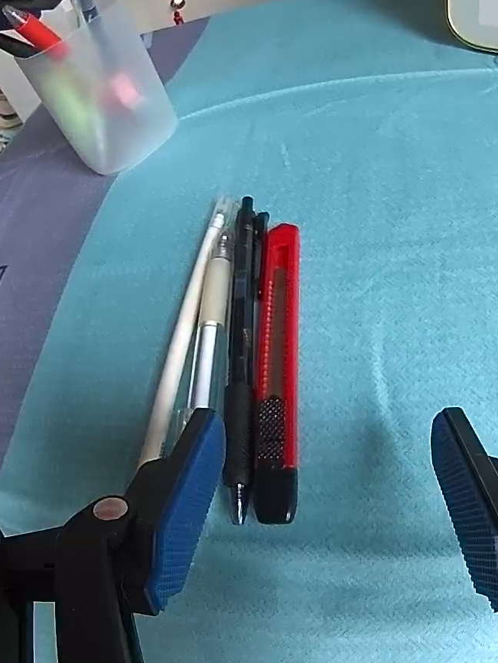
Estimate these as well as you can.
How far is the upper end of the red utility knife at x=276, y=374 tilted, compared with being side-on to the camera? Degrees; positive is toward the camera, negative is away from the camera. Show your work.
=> Ends: upper x=283, y=223; lower x=274, y=523
Axis, lower to upper (right, down, forward): (0.07, -0.84, 0.54)
Result: -31
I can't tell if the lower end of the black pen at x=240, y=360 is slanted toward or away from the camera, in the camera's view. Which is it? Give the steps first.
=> Ends: lower x=238, y=524; upper x=249, y=196
Axis, upper to lower (right, down, forward): (-0.03, 0.86, -0.51)
Result: Toward.
